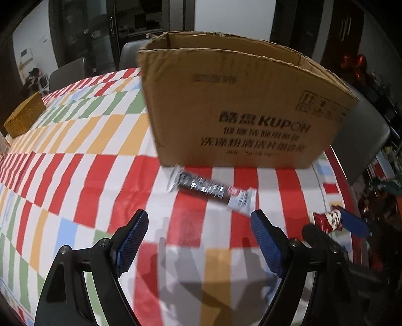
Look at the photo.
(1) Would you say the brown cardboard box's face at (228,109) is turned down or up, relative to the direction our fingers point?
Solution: Down
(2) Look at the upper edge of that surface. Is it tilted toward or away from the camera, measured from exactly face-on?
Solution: Toward the camera
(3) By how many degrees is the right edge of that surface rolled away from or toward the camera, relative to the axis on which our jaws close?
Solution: 0 deg
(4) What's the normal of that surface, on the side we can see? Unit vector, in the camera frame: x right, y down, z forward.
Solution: [0.00, 0.83, -0.56]
